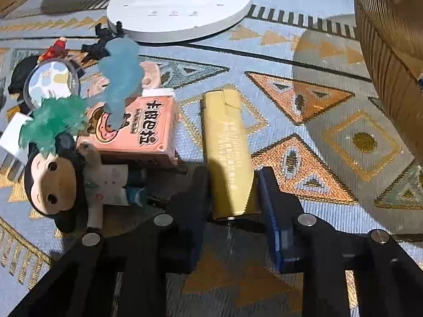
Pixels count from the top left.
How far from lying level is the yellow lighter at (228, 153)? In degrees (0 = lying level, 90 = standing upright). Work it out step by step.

Ends: lower (238, 216); upper (218, 89)
Axis, upper to lower (right, down, forward): x=0.11, y=0.90, z=-0.42
Up: x=-0.04, y=-0.44, z=-0.90
Result: 1 degree.

